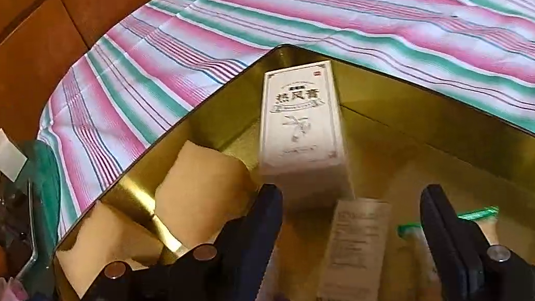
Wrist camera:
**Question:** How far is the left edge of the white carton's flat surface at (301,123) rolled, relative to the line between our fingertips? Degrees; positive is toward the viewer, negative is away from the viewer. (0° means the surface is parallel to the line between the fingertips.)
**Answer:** -7

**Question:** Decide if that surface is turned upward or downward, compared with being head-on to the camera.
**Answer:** up

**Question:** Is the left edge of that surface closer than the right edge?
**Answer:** no

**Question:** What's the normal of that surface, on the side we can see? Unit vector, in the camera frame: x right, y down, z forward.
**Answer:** (-0.32, -0.58, -0.75)

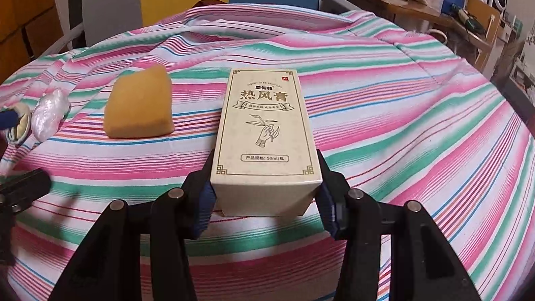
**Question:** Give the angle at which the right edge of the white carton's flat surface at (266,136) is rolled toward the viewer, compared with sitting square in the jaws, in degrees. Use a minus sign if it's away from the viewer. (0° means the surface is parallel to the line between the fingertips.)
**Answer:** -1

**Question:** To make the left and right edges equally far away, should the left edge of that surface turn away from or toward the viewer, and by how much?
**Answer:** turn it away from the viewer by 3°

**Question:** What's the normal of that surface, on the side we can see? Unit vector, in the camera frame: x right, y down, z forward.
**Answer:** (0.04, -0.58, -0.82)

